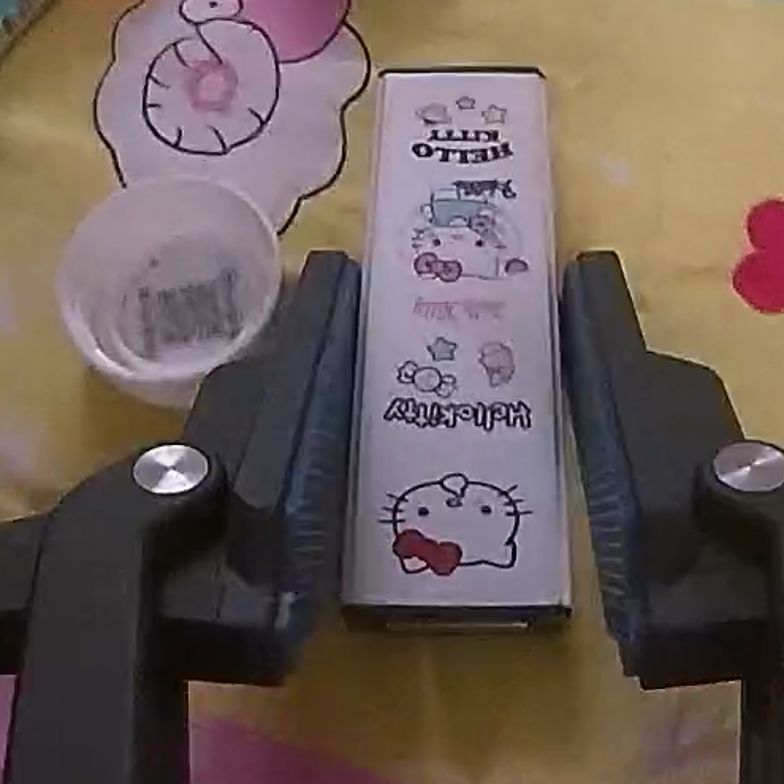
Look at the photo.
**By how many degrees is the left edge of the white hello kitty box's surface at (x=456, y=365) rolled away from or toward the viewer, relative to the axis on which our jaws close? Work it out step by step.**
Normal (right, down, forward): (-0.09, -0.39, -0.92)
Line between the fingertips: (1.00, 0.02, -0.08)
Result: away by 2 degrees

